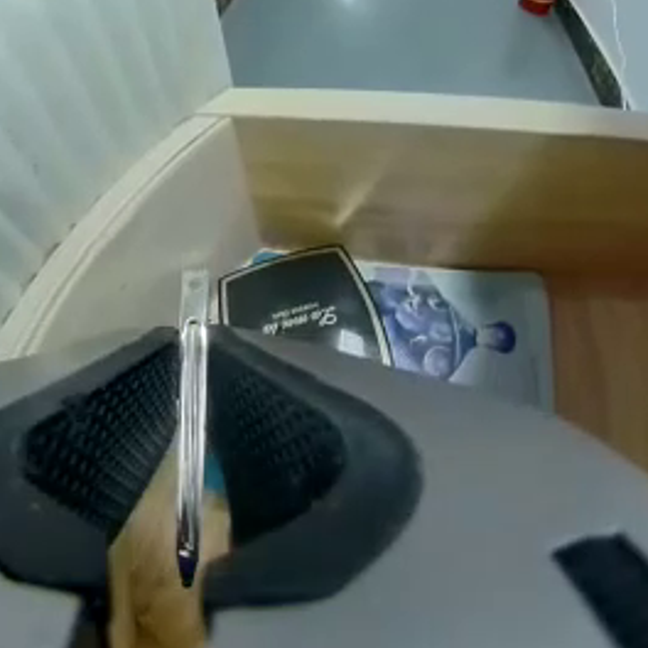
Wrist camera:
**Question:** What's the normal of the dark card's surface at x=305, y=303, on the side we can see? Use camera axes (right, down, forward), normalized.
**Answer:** x=0.01, y=-0.27, z=-0.96

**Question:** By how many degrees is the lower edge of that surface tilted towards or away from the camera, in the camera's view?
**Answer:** Towards the camera by 19°.

